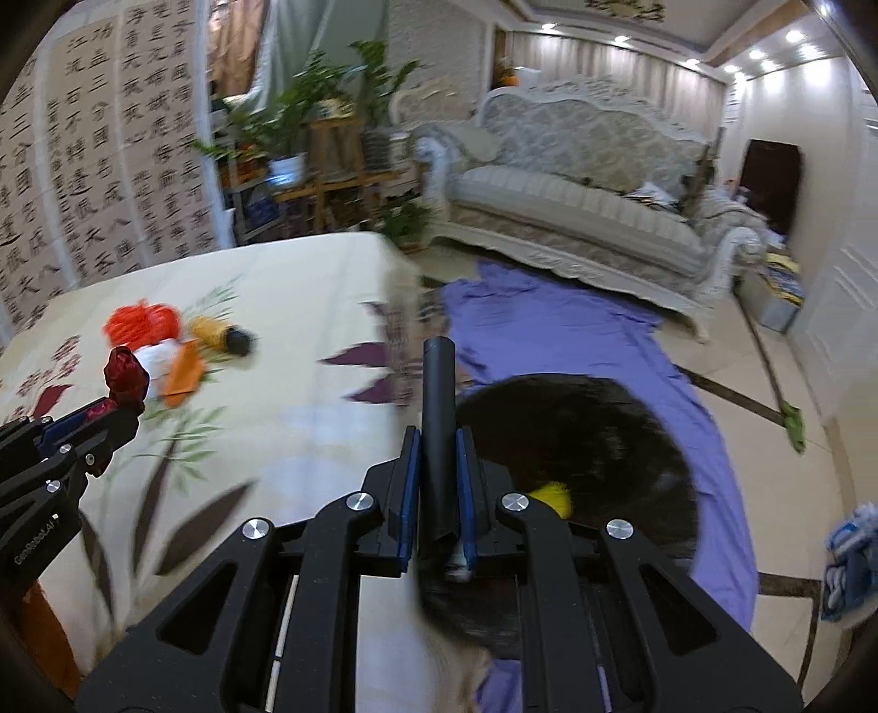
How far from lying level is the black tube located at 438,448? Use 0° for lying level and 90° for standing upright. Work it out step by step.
Ends: upper 438,337; lower 439,558
Axis, lower to upper (right, down, forward): (0.00, -0.76, 0.66)
Up: (0.04, -0.74, -0.67)
Result: 7 deg
